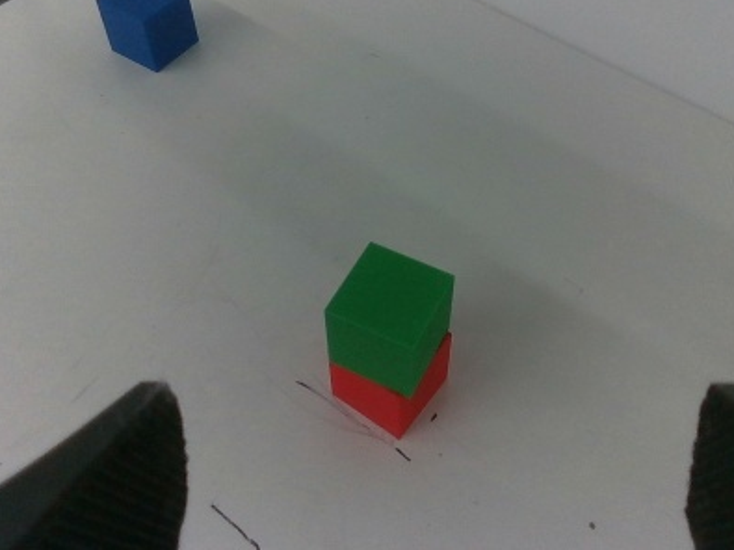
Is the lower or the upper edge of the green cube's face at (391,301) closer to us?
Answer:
The lower edge.
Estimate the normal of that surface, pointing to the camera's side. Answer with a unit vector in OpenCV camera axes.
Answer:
x=0.00, y=-0.53, z=-0.85
